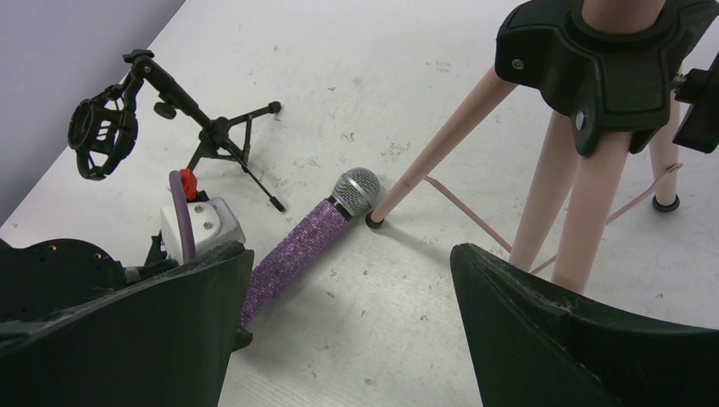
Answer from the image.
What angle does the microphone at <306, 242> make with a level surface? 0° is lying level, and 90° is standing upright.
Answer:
5 degrees
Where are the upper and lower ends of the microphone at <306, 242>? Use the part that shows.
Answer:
<373, 173> and <233, 316>
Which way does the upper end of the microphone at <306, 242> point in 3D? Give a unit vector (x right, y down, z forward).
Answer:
[0.70, -0.71, 0.04]
